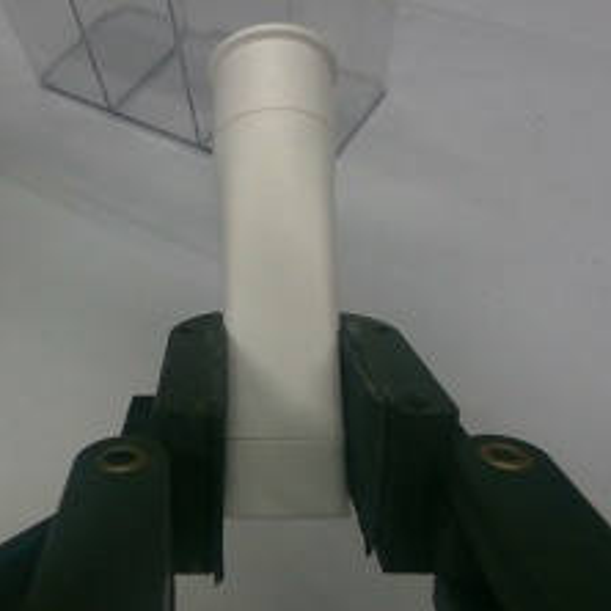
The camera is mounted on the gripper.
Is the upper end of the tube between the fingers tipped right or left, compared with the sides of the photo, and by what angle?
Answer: Left by 3°.
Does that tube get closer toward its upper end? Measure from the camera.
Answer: Nope.
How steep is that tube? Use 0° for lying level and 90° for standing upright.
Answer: 21°.
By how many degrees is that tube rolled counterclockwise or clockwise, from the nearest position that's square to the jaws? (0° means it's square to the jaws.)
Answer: Counterclockwise by 3°.
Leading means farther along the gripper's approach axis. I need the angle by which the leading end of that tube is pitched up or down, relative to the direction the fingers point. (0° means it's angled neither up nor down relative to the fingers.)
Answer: Up by 63°.
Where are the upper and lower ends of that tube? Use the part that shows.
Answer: x=266, y=24 and x=292, y=516
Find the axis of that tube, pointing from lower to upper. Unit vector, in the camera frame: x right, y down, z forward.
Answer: x=-0.06, y=-0.98, z=0.18
